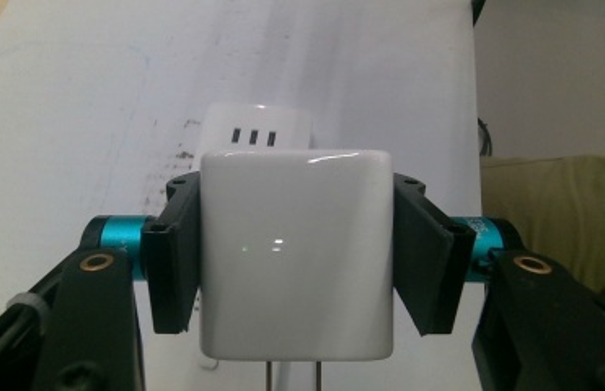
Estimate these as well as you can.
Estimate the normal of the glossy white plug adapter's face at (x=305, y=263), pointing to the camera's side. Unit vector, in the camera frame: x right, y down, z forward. x=0.09, y=-0.02, z=-1.00
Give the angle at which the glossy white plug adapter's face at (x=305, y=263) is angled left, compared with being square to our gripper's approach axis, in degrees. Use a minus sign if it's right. 2
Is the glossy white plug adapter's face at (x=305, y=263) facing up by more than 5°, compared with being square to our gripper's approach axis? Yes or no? Yes.
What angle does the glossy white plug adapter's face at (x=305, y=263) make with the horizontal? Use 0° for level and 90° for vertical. 23°.
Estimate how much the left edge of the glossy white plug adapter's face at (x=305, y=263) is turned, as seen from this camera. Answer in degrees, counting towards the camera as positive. 6
